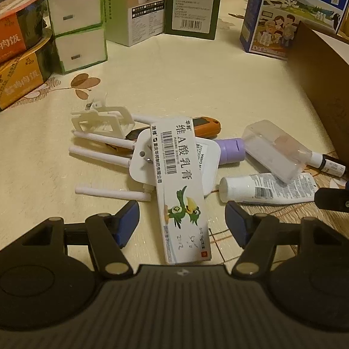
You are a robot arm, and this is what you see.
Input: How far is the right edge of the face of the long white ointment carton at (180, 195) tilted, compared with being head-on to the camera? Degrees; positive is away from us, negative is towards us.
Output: -5
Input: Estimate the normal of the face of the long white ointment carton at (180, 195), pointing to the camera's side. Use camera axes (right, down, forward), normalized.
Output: x=-0.12, y=-0.11, z=-0.99
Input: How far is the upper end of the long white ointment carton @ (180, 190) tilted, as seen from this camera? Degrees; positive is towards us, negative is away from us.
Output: -3
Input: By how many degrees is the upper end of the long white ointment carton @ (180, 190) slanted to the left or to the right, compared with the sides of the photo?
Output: to the left by 6°
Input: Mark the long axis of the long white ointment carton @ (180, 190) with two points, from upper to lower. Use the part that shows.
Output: (172, 116) and (188, 264)
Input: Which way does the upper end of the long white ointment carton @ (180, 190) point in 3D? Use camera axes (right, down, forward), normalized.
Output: x=-0.10, y=-0.99, z=0.13
